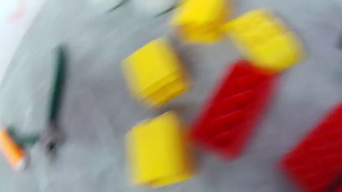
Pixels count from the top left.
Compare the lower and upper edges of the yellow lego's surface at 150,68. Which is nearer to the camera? the lower edge
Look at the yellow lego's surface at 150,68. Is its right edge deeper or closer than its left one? closer
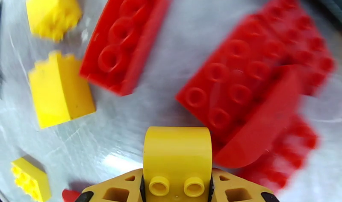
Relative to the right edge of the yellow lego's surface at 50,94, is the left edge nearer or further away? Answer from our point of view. further away
